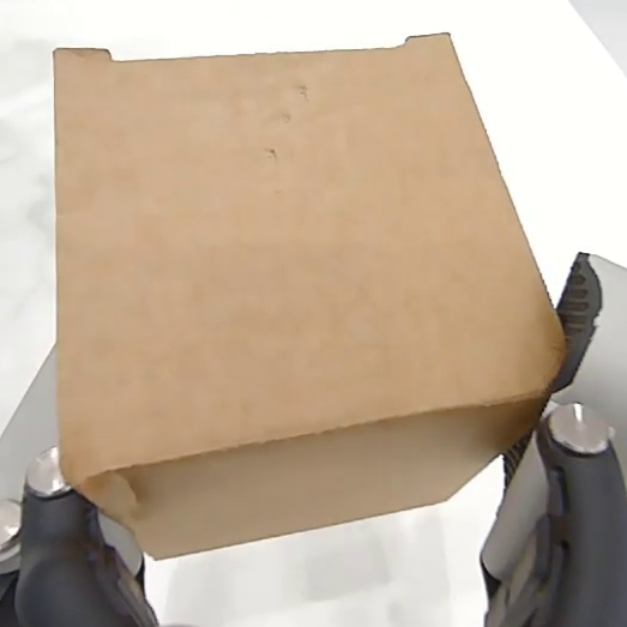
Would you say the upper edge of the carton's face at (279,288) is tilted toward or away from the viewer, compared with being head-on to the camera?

Away.

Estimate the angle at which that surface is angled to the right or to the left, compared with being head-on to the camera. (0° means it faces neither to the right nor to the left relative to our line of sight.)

1 deg right.

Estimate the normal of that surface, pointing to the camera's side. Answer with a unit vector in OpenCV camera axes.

(0.06, -0.44, -0.89)

